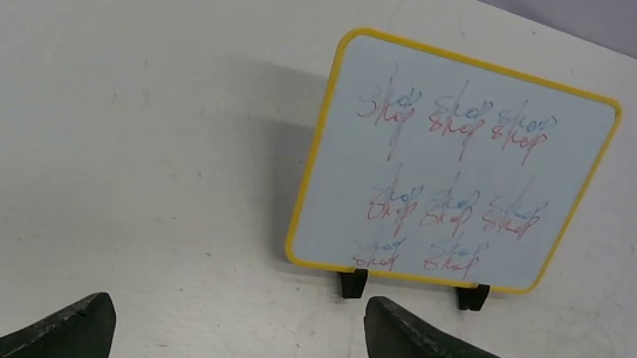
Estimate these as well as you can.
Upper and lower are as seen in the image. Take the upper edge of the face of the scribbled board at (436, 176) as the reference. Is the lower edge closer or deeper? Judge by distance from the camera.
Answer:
deeper
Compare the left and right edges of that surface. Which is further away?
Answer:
the right edge
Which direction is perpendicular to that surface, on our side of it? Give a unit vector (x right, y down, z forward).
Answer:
(0.31, 0.26, -0.91)
